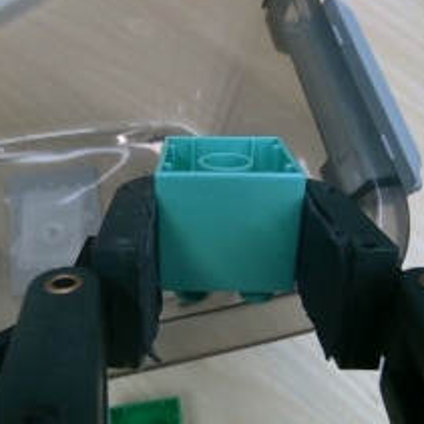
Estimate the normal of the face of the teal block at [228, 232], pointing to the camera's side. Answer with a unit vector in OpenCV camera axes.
x=0.03, y=0.25, z=-0.97

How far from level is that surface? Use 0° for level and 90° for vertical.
37°

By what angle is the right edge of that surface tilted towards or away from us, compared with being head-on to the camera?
Away by 4°

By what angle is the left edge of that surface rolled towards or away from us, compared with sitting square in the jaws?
Away by 2°

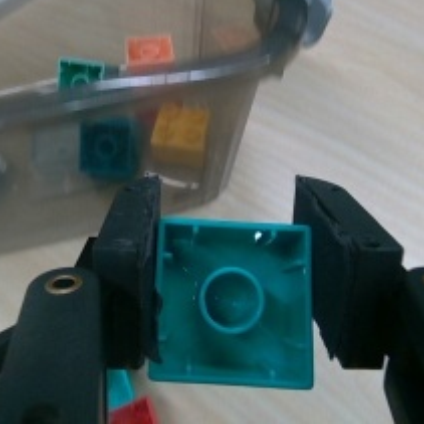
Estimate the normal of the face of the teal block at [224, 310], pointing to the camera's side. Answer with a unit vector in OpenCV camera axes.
x=0.03, y=-0.21, z=-0.98

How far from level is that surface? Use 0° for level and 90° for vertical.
15°

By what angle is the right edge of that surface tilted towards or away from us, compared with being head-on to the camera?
Away by 3°

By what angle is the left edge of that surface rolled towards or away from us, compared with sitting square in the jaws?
Away by 1°

